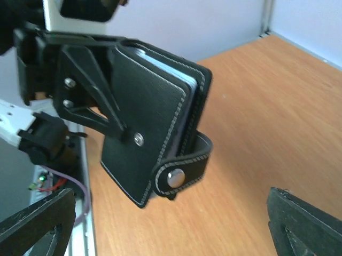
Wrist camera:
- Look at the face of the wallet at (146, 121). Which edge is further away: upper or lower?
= Lower.
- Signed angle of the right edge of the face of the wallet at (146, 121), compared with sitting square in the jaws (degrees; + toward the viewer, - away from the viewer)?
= 39
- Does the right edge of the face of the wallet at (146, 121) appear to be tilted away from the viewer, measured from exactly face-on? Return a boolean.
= False
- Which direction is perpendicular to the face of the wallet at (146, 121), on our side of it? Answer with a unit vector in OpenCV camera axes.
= (-0.63, 0.21, -0.75)
